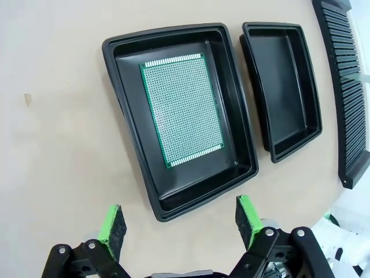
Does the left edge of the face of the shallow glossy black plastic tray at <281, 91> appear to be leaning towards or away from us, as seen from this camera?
towards us
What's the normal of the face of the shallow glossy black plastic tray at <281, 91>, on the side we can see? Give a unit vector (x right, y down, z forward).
x=0.38, y=0.11, z=-0.92
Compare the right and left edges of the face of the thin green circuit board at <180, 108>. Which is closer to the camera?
the left edge
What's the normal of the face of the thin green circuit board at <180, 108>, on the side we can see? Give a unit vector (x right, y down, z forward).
x=0.40, y=0.11, z=-0.91
